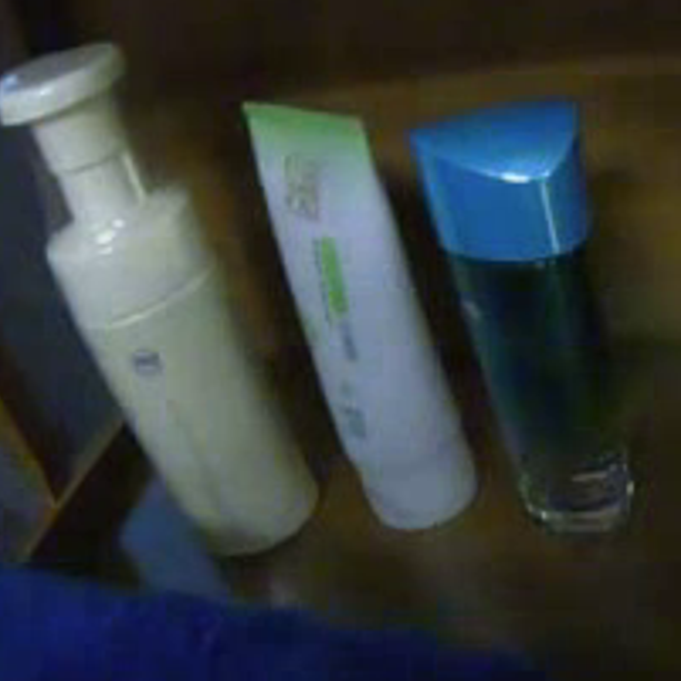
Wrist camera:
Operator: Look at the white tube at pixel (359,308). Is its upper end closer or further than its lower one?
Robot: closer
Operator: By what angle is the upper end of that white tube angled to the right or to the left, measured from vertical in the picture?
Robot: left by 19 degrees
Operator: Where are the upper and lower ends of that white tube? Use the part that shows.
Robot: (292,89) and (440,526)
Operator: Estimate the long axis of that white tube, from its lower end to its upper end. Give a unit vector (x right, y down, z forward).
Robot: x=-0.30, y=-0.84, z=-0.45
